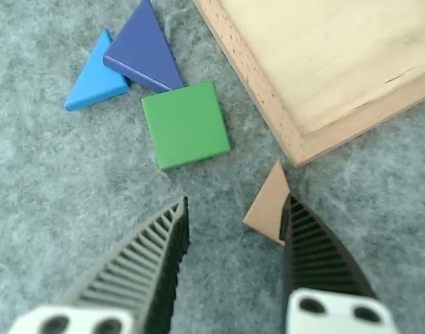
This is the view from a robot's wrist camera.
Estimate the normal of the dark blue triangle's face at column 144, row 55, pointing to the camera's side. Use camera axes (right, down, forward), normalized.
(0.05, -0.17, -0.98)
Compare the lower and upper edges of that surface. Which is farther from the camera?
the upper edge
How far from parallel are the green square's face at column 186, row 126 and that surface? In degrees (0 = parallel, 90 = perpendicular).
6°
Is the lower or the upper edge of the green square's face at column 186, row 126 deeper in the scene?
the upper edge
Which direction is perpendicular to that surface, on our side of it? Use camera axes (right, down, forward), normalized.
(0.01, -0.08, -1.00)
